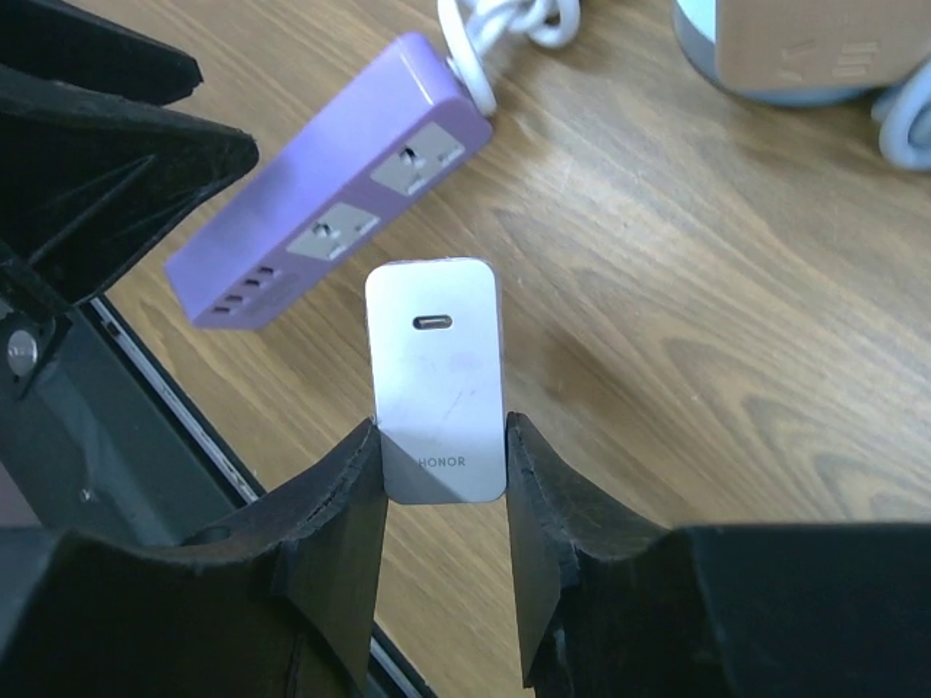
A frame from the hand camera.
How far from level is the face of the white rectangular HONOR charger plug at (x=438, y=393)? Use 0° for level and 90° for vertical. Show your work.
Normal (right, down, forward): x=-0.04, y=0.13, z=-0.99
Up: x=-0.41, y=-0.02, z=-0.91
Result: 23 degrees
